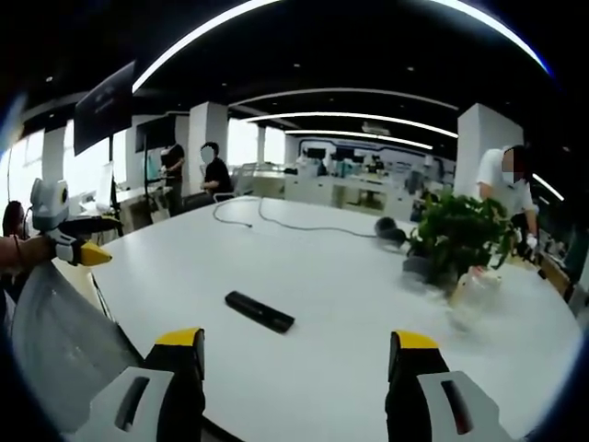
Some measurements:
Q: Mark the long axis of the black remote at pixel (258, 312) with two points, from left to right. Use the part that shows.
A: (226, 294) and (291, 327)
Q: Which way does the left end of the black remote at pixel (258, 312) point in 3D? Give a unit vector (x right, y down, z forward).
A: [-0.87, -0.19, 0.45]
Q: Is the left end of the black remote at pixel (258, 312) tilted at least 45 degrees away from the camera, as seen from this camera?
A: no
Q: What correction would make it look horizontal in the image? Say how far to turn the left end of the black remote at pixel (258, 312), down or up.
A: turn it 27 degrees down
